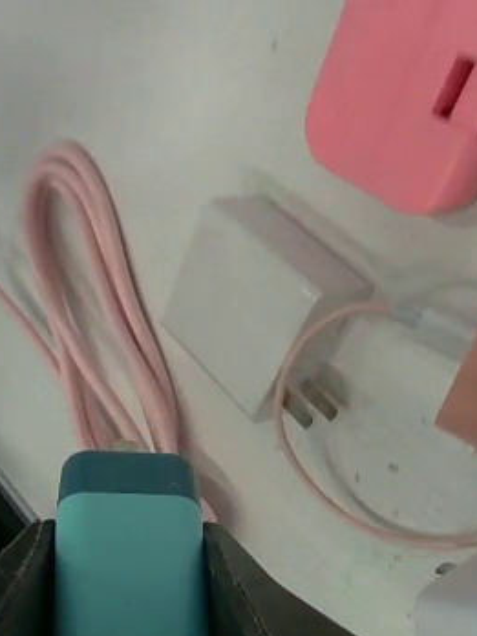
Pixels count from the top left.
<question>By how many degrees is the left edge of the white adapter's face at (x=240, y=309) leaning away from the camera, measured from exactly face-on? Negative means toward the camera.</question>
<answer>44</answer>
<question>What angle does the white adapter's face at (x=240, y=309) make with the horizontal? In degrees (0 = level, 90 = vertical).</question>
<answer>1°.</answer>
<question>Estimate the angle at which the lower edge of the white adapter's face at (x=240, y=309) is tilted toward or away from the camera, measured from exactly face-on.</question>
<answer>7° away from the camera.</answer>
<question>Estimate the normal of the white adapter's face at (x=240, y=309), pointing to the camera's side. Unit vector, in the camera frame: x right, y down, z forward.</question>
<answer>x=-0.69, y=0.10, z=-0.72</answer>
